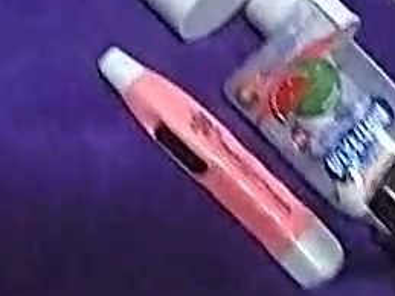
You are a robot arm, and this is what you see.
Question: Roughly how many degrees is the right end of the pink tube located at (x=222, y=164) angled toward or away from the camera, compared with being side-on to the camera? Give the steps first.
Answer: Ends: right (x=333, y=278); left (x=105, y=54)
Axis, left to right (right, down, forward): x=0.73, y=0.68, z=-0.08
Result: 3° toward.

